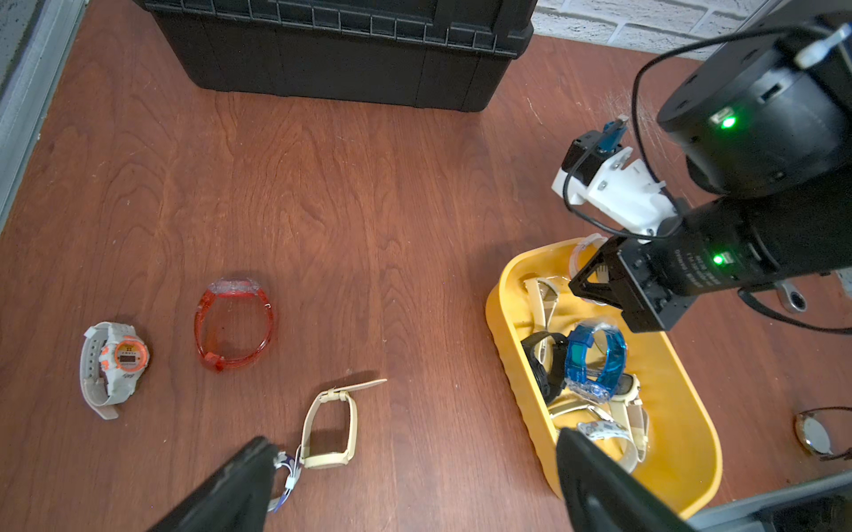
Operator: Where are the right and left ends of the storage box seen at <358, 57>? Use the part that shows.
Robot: <526, 66> and <152, 47>
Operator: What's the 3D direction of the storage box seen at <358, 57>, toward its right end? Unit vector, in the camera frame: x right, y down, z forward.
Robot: [0.99, -0.04, 0.16]
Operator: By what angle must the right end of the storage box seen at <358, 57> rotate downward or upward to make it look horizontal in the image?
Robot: turn it 3° up
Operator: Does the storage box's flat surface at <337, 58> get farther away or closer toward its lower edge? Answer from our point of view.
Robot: farther away
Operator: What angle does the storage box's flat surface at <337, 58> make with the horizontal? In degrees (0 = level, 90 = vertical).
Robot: 85°
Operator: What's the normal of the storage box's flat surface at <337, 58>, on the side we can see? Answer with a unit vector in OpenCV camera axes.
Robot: [0.09, 0.96, -0.27]
